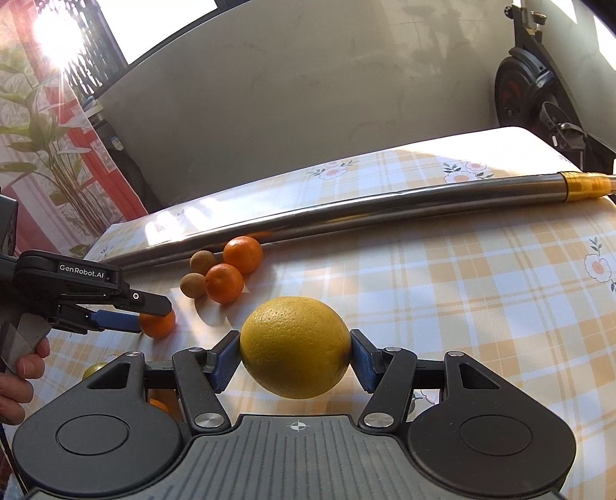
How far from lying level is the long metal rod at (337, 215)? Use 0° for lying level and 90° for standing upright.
0°.
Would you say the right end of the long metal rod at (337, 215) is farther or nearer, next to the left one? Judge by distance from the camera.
Nearer.
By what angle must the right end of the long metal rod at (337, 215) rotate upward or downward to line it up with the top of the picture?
Turn it down by 10°.
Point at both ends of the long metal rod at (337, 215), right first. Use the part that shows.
(570, 186) and (104, 268)
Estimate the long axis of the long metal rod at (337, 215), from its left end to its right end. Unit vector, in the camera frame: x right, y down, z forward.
(0.94, -0.15, -0.30)
